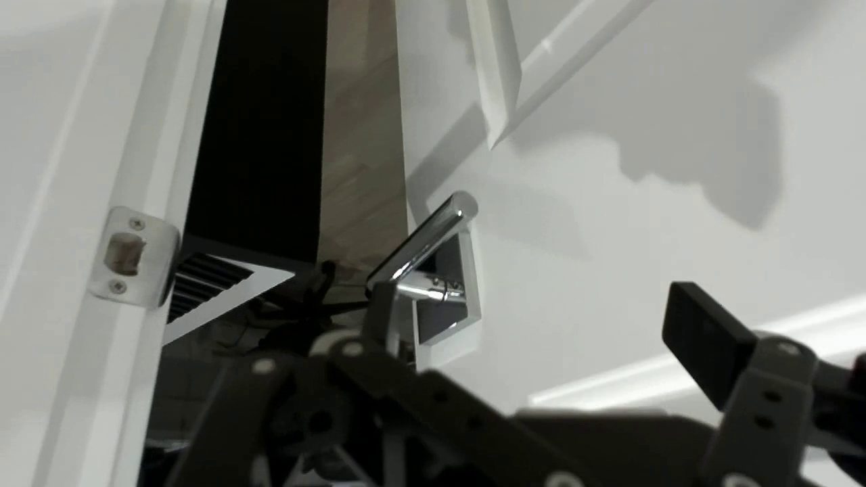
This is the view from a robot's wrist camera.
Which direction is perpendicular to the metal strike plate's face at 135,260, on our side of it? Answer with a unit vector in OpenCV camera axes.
(0.76, -0.34, -0.55)
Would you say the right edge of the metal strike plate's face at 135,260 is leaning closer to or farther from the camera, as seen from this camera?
farther
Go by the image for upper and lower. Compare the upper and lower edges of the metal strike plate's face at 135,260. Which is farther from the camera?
upper
